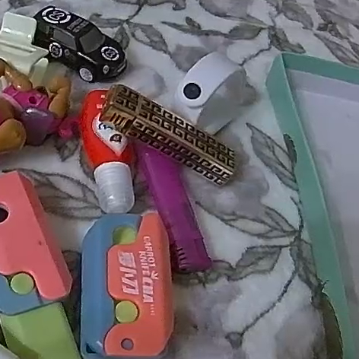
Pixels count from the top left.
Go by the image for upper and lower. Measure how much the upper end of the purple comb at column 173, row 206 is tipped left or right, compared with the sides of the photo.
22° left
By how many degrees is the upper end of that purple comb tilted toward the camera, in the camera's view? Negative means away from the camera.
-26
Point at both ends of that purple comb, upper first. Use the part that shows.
column 144, row 139 and column 199, row 273
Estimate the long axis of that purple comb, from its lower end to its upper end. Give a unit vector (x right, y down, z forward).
[-0.36, -0.80, 0.48]
